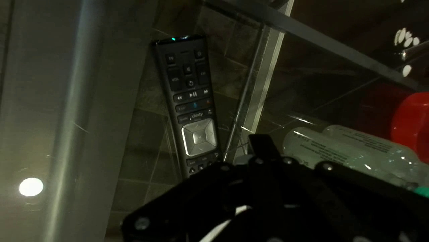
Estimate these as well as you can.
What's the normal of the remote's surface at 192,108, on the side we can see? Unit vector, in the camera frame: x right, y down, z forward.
x=0.34, y=0.26, z=-0.90

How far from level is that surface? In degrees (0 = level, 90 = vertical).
5°

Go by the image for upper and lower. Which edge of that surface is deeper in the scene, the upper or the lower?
lower

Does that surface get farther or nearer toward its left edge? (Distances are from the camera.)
nearer

